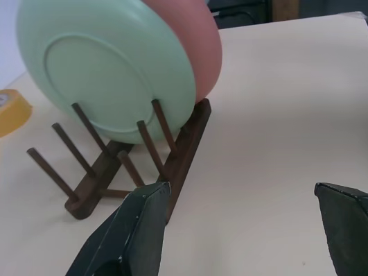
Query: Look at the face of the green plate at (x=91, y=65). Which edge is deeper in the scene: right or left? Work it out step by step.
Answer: Normal (right, down, forward): x=-0.27, y=0.67, z=-0.69
Result: Left
